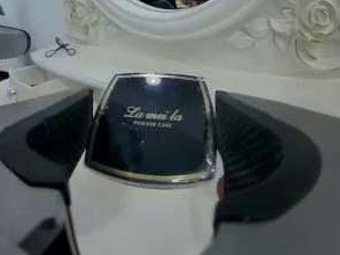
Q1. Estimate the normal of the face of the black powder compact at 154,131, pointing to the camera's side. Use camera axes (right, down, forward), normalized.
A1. [0.04, -0.29, -0.95]

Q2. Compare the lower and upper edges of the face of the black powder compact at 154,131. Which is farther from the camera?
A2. upper

